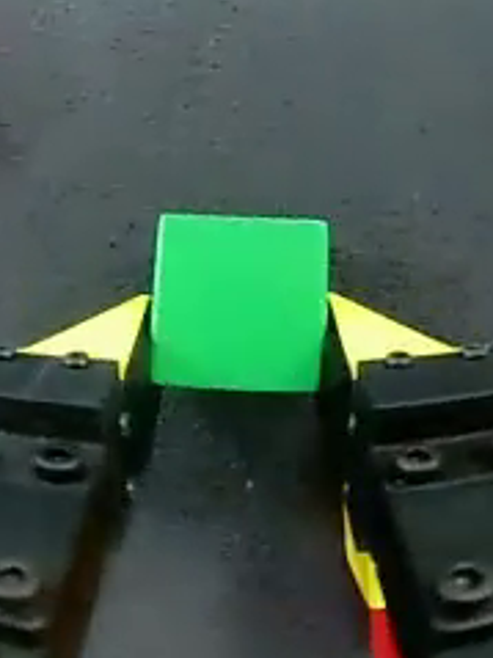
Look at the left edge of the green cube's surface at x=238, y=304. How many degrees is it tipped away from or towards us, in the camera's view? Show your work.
Normal (right, down, forward): (0.00, 0.06, -1.00)
Result: Away by 1°.
